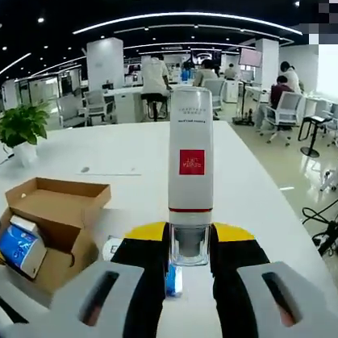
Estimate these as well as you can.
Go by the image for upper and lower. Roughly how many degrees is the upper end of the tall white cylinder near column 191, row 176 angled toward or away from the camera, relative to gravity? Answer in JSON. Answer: {"direction": "away", "degrees": 35}
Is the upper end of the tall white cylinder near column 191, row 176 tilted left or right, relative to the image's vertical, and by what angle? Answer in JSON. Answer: {"direction": "right", "degrees": 1}
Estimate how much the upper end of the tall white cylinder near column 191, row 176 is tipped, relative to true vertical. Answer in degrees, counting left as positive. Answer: -1
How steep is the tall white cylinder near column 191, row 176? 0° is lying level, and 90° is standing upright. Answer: 55 degrees
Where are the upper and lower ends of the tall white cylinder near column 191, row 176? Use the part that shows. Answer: column 192, row 87 and column 189, row 265
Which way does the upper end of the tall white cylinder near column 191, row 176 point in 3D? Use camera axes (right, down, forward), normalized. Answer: [0.03, -1.00, 0.03]
